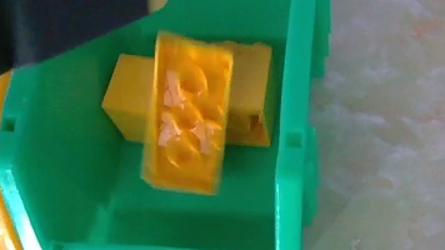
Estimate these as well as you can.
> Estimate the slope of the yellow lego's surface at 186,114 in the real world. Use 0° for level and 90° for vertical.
31 degrees
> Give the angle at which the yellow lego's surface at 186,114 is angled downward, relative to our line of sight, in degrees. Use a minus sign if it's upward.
-5
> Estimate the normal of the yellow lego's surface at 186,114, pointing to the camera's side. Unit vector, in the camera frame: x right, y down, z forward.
x=-0.03, y=-0.07, z=-1.00
